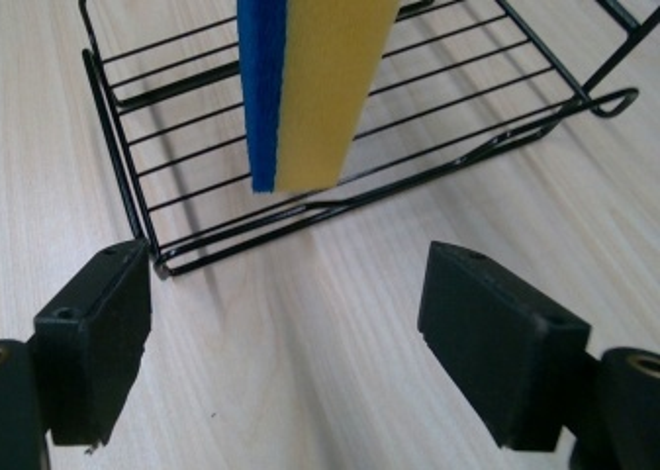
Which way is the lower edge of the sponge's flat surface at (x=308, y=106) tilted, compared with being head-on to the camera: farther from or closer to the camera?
farther
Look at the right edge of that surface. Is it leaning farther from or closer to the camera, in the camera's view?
farther
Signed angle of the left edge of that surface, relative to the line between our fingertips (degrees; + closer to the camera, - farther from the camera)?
2
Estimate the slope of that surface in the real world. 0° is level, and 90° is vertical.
89 deg
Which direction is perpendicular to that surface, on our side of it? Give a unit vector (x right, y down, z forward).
[0.11, 0.91, -0.40]
